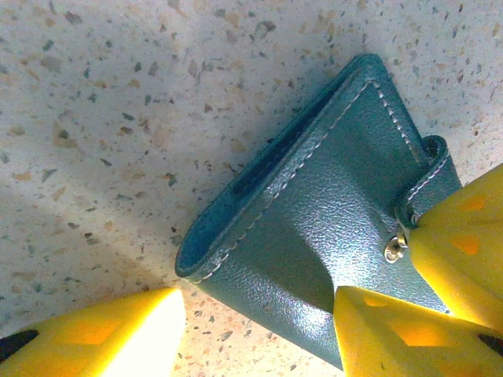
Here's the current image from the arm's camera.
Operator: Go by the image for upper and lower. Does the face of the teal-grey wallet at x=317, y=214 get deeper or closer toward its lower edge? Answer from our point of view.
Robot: deeper
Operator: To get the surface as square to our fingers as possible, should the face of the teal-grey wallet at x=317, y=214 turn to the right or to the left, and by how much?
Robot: turn it 25° to the left
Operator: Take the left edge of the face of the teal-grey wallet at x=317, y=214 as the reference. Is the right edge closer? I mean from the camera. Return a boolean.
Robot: false
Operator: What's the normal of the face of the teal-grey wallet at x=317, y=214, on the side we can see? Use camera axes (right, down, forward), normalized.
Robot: [0.40, 0.30, -0.87]
